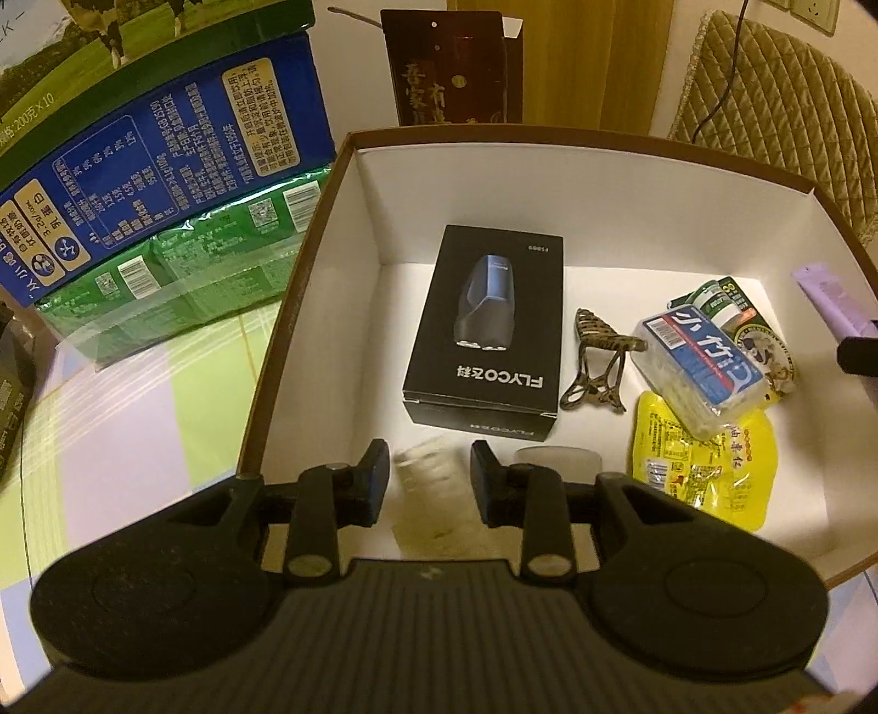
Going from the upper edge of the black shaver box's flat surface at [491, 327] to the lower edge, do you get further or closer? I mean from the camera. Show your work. Normal (right, down, forward): [-0.05, -0.50, -0.86]
Result: closer
